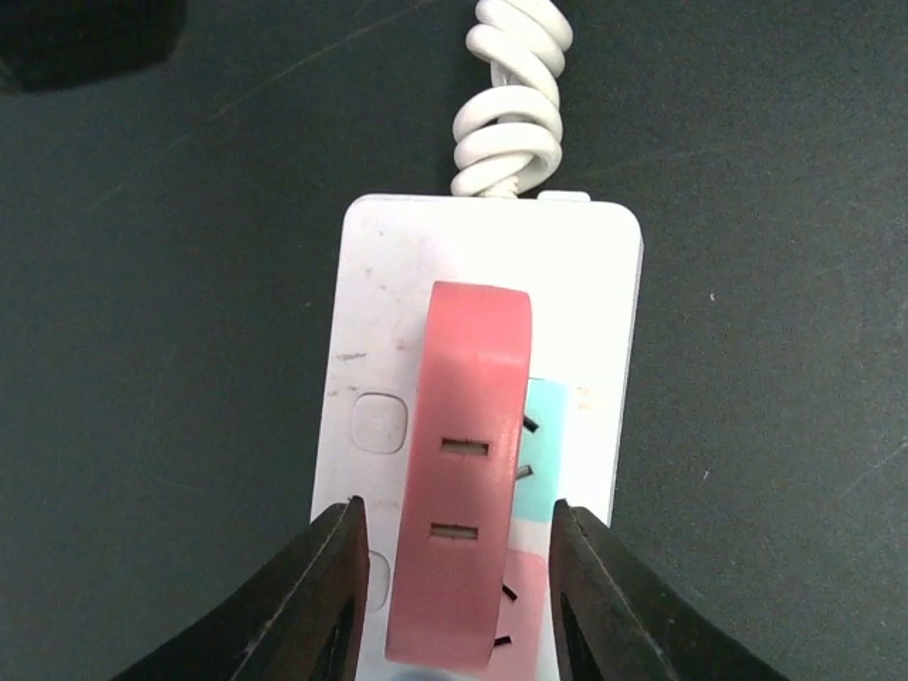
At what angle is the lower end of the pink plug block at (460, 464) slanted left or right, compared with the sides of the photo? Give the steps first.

Ends: lower (431, 666); upper (485, 286)
Result: 8 degrees left

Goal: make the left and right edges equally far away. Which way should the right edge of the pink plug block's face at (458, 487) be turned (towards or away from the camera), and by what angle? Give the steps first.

Normal (right, down, forward): [-0.05, 0.01, -1.00]
Result: turn it 3 degrees away from the camera

